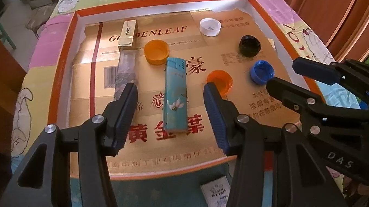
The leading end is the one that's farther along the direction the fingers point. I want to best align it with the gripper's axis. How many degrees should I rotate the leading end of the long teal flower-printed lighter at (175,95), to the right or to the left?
turn it 3 deg left
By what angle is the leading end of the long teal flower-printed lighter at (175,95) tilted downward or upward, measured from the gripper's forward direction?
36 deg up
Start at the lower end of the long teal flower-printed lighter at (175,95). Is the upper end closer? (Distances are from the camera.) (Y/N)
N
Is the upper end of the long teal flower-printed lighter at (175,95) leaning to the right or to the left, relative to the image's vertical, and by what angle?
2 deg right
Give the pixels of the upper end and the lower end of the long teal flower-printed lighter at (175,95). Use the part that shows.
(176,57) and (173,133)
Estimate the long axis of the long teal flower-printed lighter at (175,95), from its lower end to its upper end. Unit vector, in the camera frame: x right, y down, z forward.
[0.01, -0.95, 0.31]
